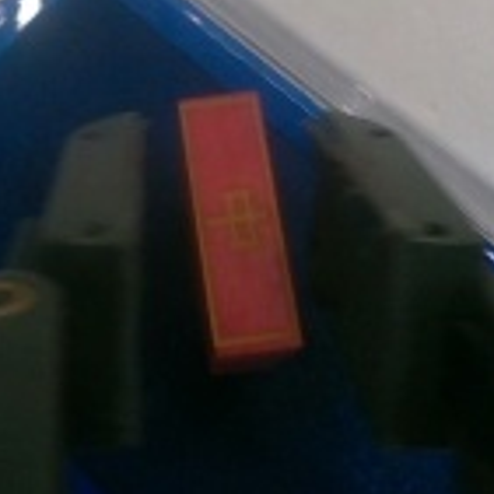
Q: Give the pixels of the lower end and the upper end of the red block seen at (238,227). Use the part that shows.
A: (261,365) and (216,96)
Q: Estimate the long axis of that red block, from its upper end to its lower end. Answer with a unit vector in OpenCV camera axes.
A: [0.15, 0.93, -0.33]
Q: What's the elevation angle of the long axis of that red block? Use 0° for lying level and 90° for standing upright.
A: 7°
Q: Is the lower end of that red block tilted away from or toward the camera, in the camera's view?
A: Toward
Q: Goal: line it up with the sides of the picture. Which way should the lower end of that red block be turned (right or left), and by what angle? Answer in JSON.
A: {"turn": "left", "degrees": 10}
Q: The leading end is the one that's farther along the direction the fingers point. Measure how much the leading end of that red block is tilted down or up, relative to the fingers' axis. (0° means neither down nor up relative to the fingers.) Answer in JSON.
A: {"direction": "up", "degrees": 43}
